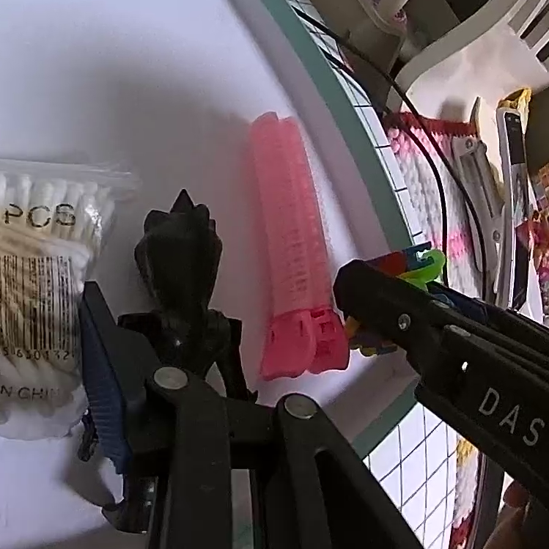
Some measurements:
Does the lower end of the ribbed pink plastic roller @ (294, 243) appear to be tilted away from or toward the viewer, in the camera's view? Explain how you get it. Ends: lower (303, 375); upper (267, 113)
Axis, upper to lower (right, down, forward): x=0.13, y=0.96, z=-0.24
Result: toward the viewer
